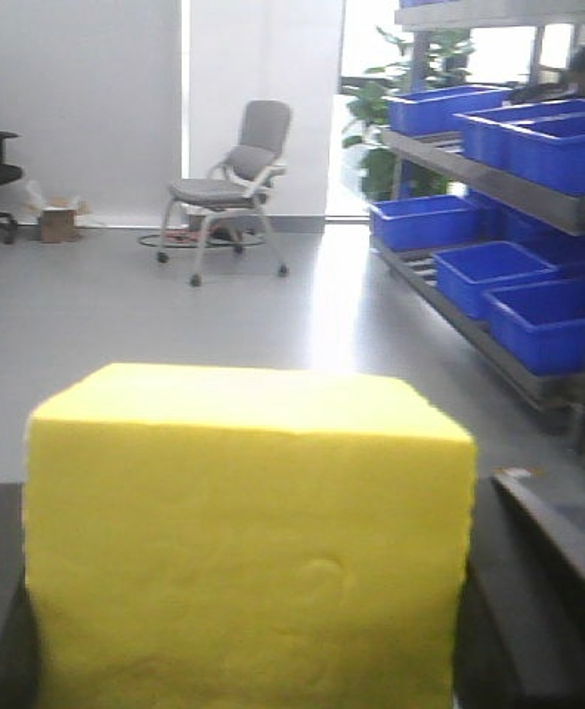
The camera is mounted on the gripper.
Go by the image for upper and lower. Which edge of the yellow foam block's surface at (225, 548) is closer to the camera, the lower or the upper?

upper

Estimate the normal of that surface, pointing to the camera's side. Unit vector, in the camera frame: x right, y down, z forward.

(0.08, 0.24, -0.97)

